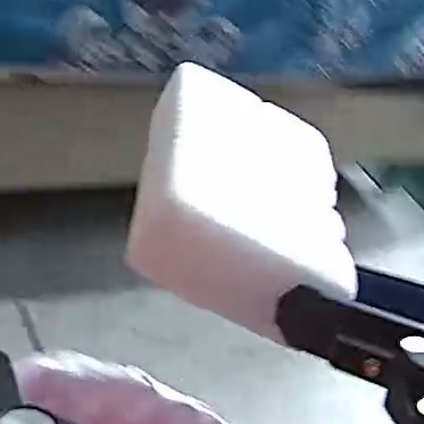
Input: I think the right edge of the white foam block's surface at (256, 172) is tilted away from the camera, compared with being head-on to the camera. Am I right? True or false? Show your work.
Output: Normal (right, down, forward): (0.58, -0.63, -0.52)
Result: True.
